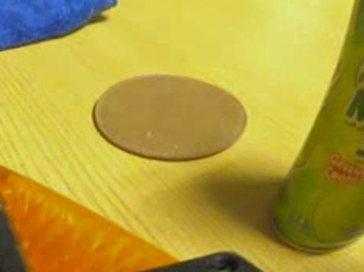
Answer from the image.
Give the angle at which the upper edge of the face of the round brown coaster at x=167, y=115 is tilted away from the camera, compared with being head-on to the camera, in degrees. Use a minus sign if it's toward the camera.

53

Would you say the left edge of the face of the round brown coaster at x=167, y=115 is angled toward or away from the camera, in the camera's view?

toward

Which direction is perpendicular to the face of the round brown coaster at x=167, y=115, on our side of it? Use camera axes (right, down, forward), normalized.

(0.20, -0.75, -0.63)

